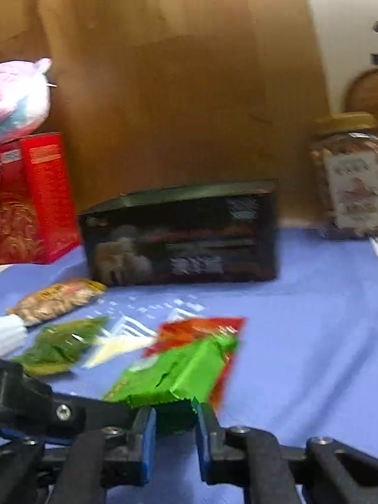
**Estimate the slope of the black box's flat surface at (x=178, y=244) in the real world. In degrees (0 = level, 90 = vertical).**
84°.

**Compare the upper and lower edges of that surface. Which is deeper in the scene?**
Lower.

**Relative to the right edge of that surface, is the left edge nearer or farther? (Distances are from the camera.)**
Farther.

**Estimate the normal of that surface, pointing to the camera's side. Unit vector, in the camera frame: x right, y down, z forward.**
[-0.28, 0.29, -0.92]

